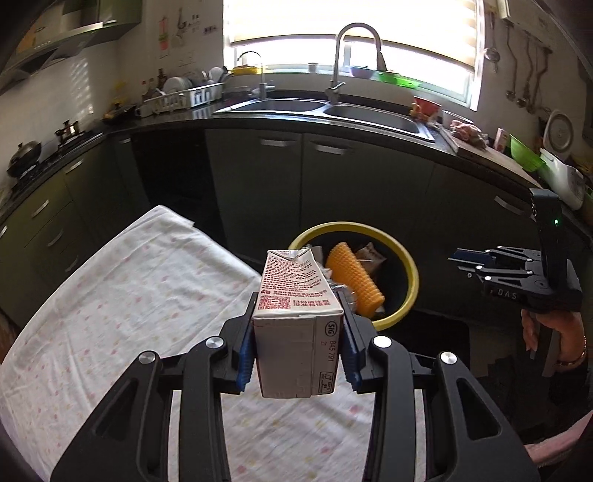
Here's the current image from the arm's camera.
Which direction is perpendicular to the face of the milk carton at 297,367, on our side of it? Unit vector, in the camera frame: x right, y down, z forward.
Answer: [0.02, 0.32, -0.95]
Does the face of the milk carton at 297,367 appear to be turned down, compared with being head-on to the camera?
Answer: yes
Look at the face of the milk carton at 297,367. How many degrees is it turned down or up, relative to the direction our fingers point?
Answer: 4 degrees down
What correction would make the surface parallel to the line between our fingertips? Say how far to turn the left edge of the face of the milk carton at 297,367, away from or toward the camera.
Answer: 0 degrees
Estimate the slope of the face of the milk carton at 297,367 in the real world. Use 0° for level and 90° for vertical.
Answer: 66 degrees
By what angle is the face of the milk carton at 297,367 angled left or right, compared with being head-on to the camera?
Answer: 2 degrees right
